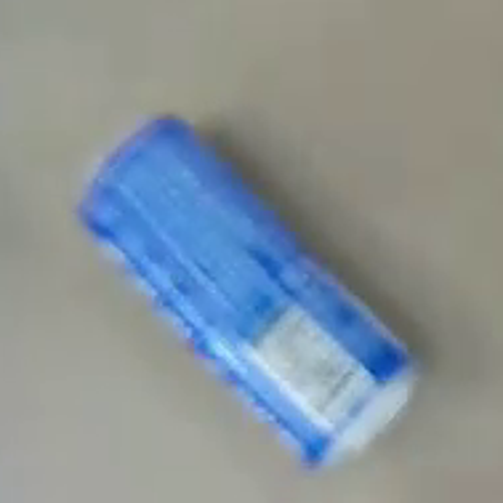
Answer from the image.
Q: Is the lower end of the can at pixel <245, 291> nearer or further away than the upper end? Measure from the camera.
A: nearer
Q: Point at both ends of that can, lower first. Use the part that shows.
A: <375, 436> and <123, 140>
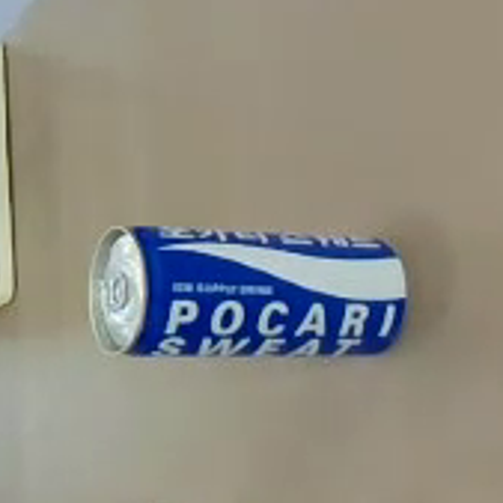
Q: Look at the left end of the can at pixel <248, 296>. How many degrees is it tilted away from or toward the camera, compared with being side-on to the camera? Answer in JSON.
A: {"direction": "toward", "degrees": 29}
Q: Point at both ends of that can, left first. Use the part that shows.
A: <90, 291> and <406, 301>
